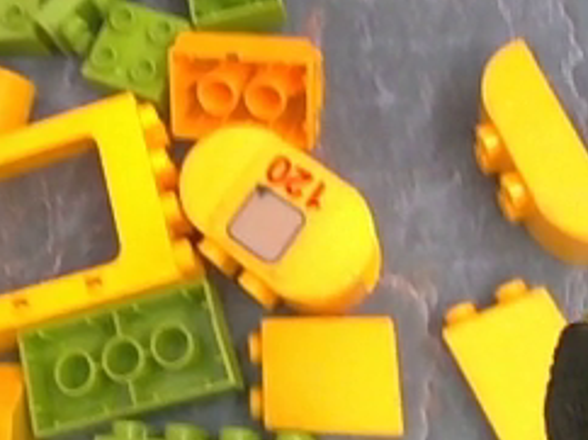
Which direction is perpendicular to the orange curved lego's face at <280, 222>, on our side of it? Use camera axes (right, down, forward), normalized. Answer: x=-0.13, y=-0.23, z=-0.96
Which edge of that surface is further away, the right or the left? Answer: left
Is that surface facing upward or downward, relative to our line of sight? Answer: up
